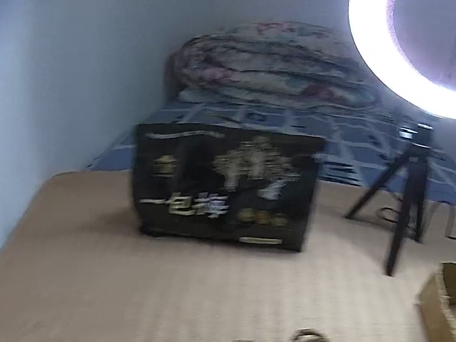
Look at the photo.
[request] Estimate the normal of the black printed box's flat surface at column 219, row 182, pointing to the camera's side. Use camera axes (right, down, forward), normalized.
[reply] x=-0.22, y=0.18, z=-0.96
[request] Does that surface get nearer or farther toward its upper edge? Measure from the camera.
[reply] nearer
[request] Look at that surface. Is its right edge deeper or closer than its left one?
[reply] closer
